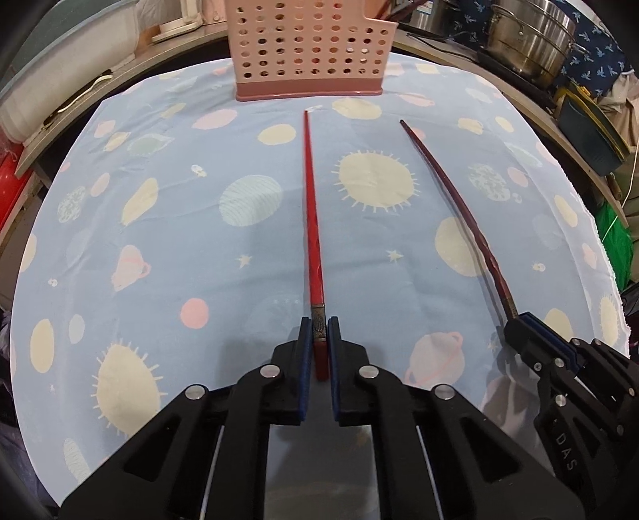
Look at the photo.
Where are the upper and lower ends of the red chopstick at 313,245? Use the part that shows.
305,110 and 323,380
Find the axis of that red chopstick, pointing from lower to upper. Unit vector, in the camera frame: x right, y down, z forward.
[-0.07, -0.88, 0.47]
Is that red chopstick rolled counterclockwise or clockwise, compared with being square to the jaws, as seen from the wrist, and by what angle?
counterclockwise by 5°
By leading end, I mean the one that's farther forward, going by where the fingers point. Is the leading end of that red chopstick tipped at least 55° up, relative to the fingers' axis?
no
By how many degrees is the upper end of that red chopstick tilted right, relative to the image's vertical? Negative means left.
-4
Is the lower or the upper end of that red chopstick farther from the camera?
the upper end
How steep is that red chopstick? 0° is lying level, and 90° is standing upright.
3°
